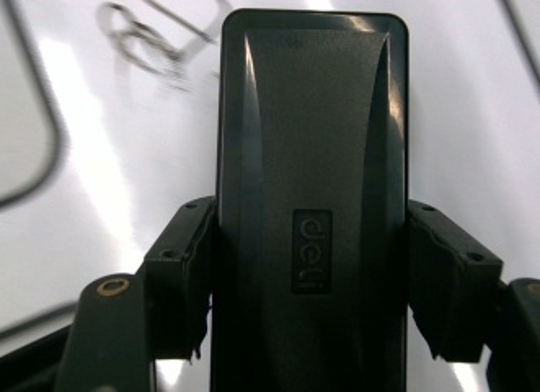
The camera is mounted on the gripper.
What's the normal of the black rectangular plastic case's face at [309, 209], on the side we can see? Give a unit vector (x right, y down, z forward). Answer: x=-0.02, y=-0.06, z=-1.00
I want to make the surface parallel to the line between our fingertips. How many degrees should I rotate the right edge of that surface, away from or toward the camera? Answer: Turn it 2° away from the camera.
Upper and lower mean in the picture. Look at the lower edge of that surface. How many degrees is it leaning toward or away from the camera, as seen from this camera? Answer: 1° toward.
